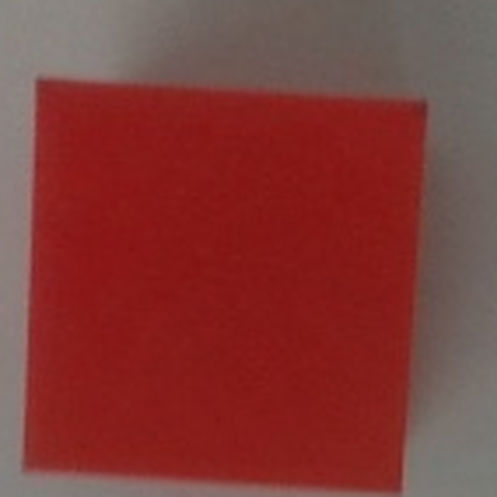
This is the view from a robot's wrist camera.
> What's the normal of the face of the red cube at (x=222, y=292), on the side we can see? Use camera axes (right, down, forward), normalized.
(-0.09, -0.01, -1.00)
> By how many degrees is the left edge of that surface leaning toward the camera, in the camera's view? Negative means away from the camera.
-6
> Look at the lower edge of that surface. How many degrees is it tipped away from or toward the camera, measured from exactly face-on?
Away by 1°.
